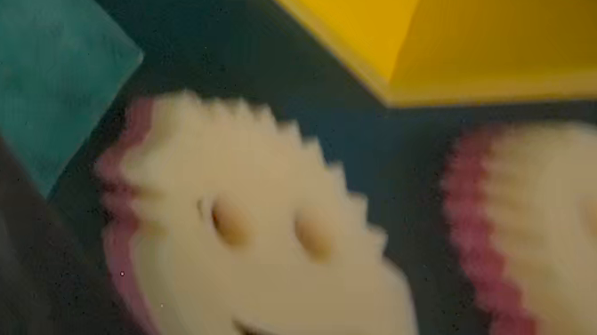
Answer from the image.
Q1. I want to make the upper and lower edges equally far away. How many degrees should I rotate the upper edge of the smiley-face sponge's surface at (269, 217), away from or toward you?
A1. turn it 3 degrees toward me

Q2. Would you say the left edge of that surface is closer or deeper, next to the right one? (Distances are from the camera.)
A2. closer

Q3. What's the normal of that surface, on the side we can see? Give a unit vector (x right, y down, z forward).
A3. x=0.71, y=-0.09, z=-0.70

